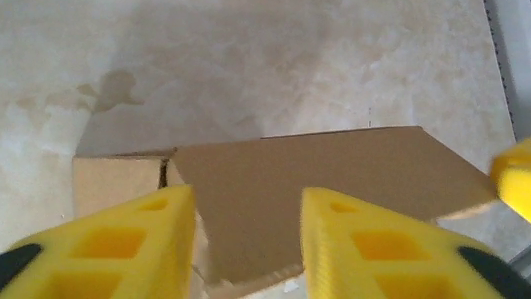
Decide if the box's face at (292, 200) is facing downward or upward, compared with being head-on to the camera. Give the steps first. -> Normal (right, down, forward): (0.30, -0.78, -0.55)
Result: Up.
